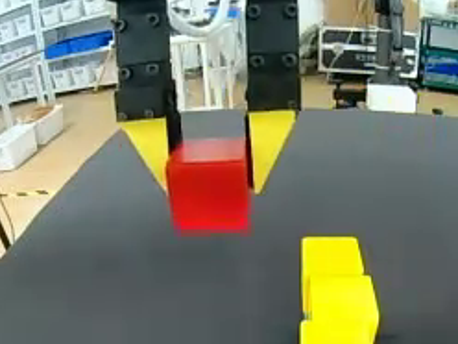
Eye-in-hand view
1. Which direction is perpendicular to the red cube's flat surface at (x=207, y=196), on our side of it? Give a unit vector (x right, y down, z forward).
(-0.10, 0.33, -0.94)
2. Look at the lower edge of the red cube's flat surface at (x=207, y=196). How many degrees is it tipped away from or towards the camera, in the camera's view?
23° away.
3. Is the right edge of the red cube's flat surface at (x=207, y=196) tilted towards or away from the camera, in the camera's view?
Towards.
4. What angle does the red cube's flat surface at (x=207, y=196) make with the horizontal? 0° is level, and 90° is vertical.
83°.
